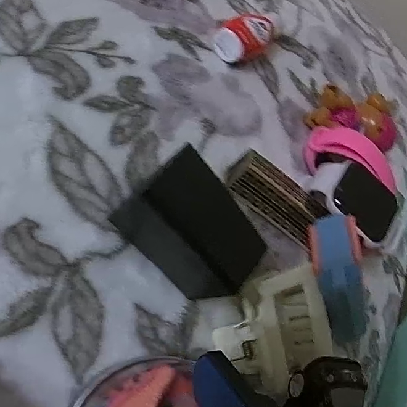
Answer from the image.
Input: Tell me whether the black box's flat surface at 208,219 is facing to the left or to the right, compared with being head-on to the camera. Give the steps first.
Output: Normal (right, down, forward): x=0.53, y=-0.23, z=-0.81
Result: To the right
